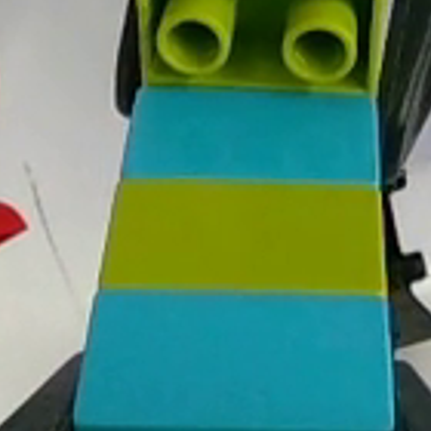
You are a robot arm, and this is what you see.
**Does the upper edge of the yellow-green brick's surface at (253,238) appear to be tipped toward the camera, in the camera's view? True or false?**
false

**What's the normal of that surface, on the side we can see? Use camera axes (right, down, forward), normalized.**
(-0.01, -0.75, -0.67)

